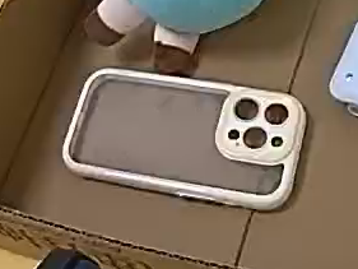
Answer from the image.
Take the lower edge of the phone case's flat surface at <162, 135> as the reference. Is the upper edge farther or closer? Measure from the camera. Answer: farther
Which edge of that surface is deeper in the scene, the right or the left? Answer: left
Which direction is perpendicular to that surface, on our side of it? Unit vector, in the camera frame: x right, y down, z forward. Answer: x=-0.26, y=-0.43, z=-0.87
